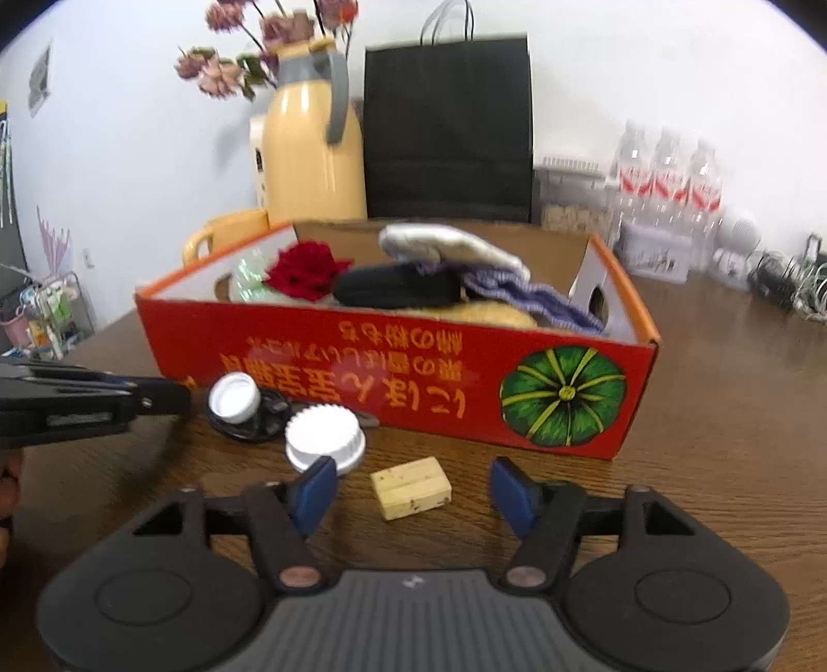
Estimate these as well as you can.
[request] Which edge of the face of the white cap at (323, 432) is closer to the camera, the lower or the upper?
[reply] The lower edge.
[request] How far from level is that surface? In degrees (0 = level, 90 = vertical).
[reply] 4 deg.
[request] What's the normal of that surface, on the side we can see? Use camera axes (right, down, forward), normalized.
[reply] x=-0.01, y=-0.86, z=-0.52
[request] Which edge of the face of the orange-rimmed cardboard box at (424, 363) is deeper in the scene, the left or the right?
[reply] The left edge.
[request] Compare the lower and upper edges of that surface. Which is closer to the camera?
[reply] The upper edge.
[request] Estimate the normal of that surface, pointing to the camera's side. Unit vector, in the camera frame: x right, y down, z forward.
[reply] x=-0.29, y=0.48, z=-0.83
